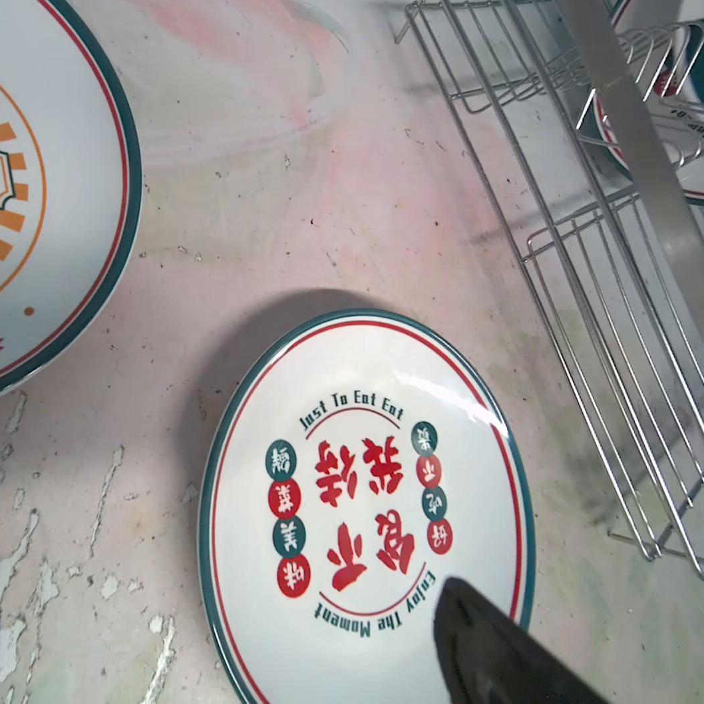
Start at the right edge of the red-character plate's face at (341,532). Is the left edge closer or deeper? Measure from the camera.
Closer.
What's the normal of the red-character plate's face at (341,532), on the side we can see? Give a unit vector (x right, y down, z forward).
(0.61, -0.13, -0.78)
